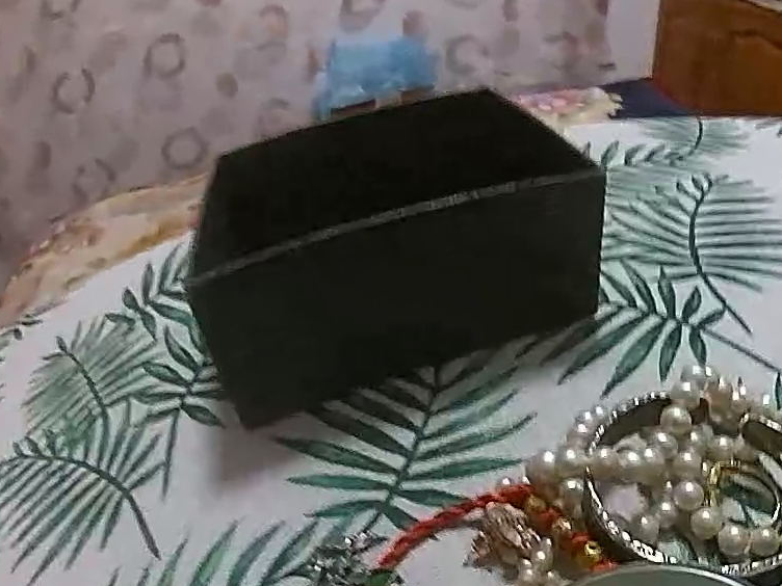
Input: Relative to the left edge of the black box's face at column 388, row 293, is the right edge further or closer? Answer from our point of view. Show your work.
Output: Normal (right, down, forward): [0.20, 0.50, -0.84]
Result: further
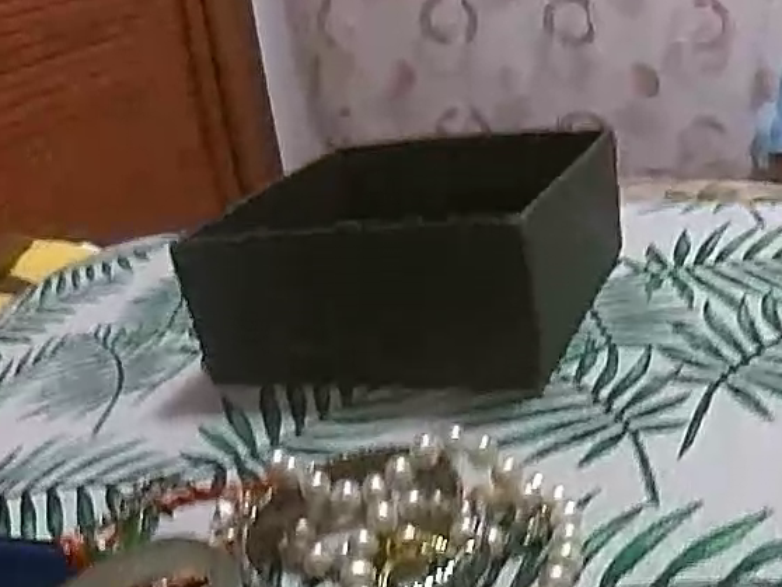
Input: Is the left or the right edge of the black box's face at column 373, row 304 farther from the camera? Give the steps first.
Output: Normal (right, down, forward): [-0.39, 0.42, -0.82]
Result: left
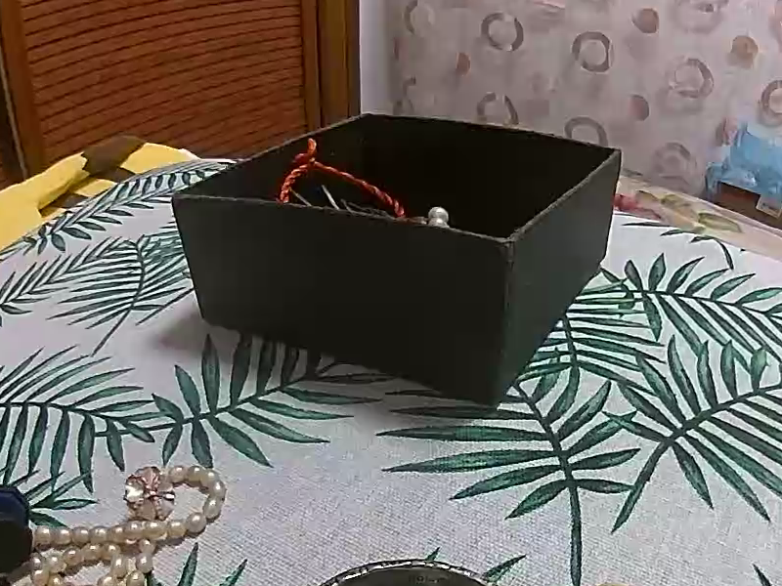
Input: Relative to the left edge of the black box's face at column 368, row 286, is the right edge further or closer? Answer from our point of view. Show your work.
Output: Normal (right, down, forward): [-0.51, 0.44, -0.73]
Result: closer
